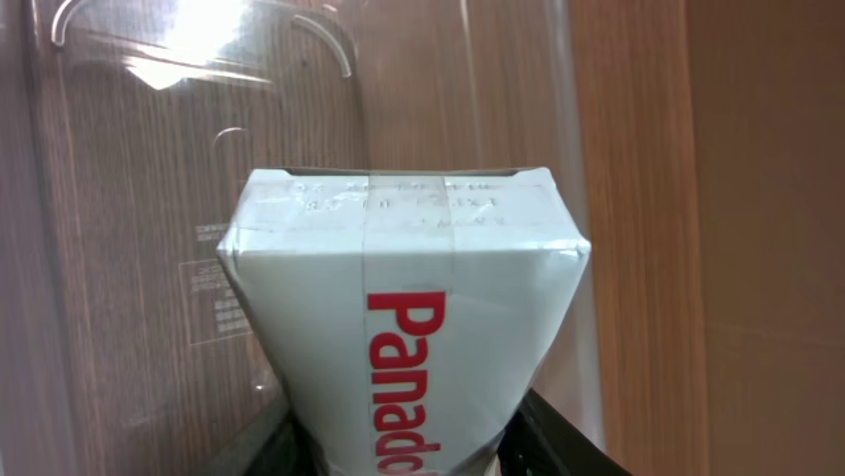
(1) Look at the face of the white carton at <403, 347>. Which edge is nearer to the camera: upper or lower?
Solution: upper
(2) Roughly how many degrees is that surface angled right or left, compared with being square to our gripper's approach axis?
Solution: 5 degrees right
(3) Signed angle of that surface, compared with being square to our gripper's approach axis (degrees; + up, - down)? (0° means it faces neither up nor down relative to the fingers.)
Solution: -2
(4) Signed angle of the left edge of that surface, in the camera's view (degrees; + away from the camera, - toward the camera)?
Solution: -4
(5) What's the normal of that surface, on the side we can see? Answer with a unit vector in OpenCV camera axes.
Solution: (0.08, 0.45, -0.89)
